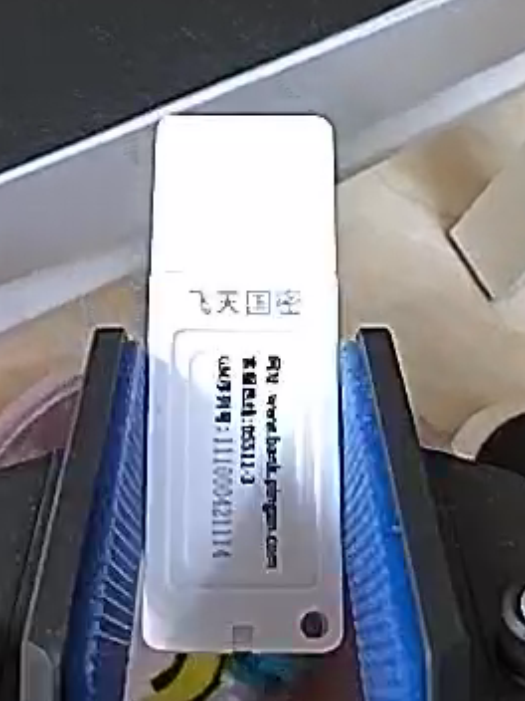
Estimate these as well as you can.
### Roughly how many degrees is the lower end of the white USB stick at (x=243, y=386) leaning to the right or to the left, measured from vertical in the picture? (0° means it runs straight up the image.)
Right by 2 deg

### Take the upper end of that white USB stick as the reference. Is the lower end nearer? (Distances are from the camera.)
Yes

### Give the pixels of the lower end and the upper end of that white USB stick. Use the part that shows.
(x=252, y=653) and (x=234, y=117)

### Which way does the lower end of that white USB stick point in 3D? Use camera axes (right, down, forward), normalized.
(0.04, 0.98, -0.19)

